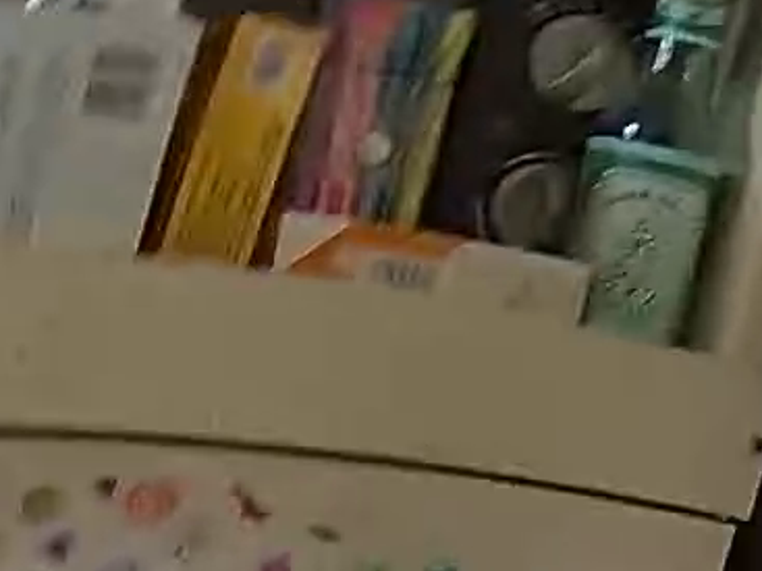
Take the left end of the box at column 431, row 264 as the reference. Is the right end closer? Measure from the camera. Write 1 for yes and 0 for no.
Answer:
0
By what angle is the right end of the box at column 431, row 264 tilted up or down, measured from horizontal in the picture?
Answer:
down by 11 degrees
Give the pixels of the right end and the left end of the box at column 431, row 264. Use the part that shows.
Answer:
column 585, row 297 and column 275, row 238
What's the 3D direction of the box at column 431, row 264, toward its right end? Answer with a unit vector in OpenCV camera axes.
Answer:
(0.91, 0.18, 0.38)
